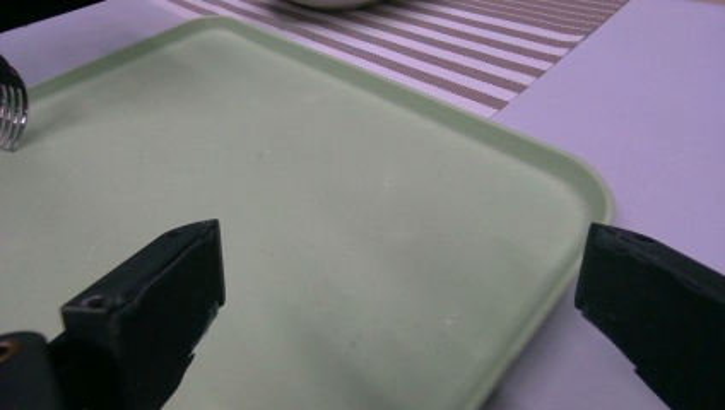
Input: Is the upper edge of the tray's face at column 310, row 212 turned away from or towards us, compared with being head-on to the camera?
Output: away
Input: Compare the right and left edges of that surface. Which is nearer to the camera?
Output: right
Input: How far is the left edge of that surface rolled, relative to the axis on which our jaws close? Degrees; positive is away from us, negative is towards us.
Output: 7
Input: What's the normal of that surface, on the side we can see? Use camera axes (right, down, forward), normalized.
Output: (-0.12, -0.66, -0.74)
